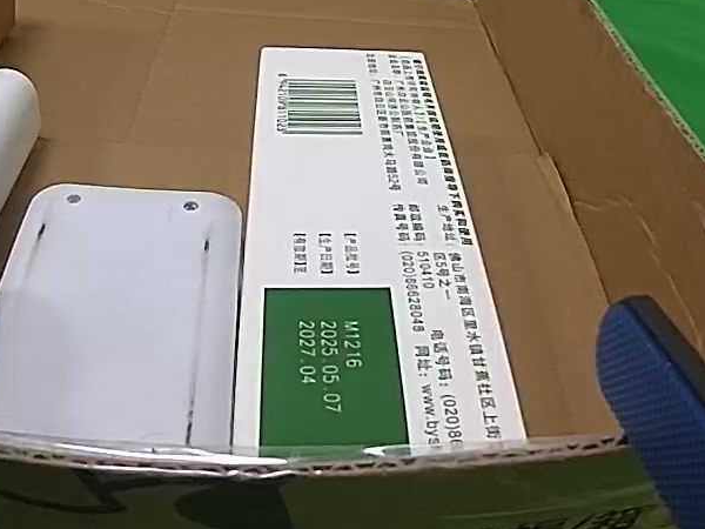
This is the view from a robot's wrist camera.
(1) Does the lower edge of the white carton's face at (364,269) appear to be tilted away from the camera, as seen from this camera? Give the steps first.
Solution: Normal (right, down, forward): (0.08, -0.69, -0.72)
Result: no
